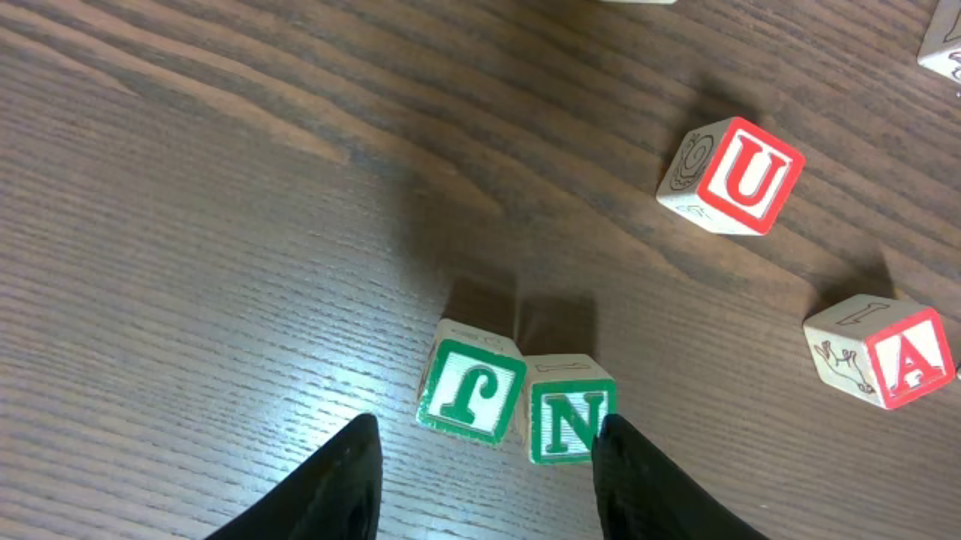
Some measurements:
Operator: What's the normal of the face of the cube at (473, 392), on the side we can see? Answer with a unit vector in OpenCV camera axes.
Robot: (0.08, 0.11, -0.99)
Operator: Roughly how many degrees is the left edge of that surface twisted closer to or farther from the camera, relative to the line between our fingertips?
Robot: closer to the camera by 5°
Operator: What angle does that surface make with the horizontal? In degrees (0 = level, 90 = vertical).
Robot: 2°
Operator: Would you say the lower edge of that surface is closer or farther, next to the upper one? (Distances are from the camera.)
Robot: farther
